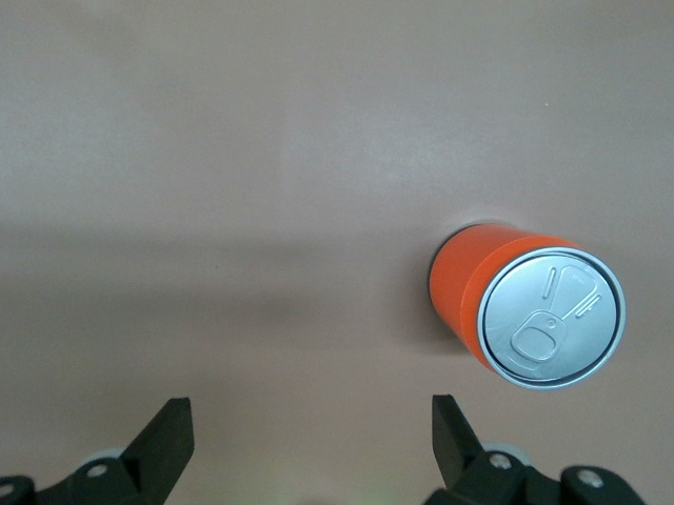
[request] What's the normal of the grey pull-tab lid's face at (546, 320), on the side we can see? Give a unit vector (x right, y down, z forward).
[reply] [-0.02, 0.14, -0.99]
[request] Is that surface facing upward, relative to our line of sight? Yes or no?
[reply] No
